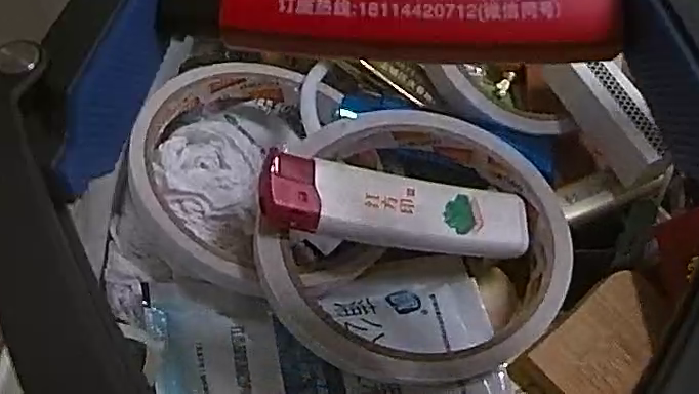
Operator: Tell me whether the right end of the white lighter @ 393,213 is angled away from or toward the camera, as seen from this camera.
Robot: Away.
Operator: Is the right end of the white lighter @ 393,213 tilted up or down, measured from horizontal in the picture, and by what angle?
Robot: Down by 10°.
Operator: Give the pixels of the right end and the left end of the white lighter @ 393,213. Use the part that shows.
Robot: 531,230 and 258,182
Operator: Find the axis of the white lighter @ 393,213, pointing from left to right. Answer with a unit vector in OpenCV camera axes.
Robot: (0.92, 0.21, 0.33)
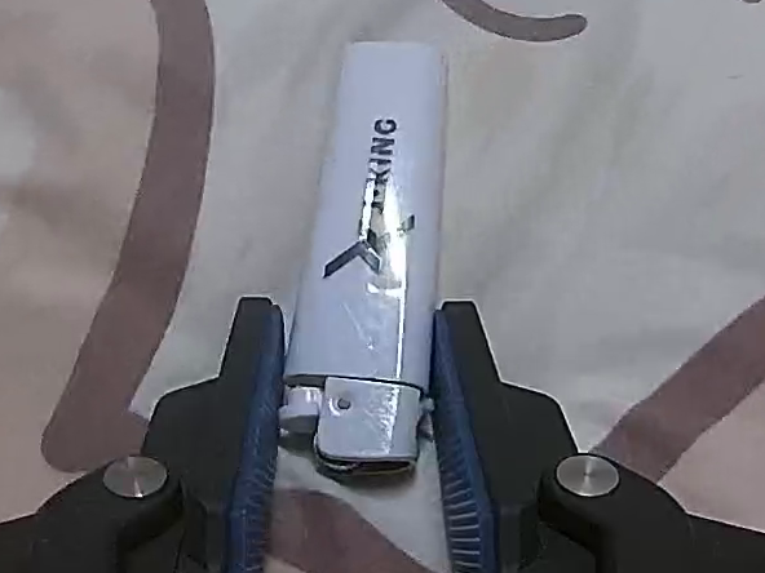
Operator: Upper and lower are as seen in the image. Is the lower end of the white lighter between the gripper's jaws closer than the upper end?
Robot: Yes.
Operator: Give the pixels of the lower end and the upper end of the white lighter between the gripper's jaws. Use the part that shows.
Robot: 350,475 and 395,42
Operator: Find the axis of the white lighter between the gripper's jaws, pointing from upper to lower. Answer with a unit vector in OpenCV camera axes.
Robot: (-0.08, 0.87, -0.49)
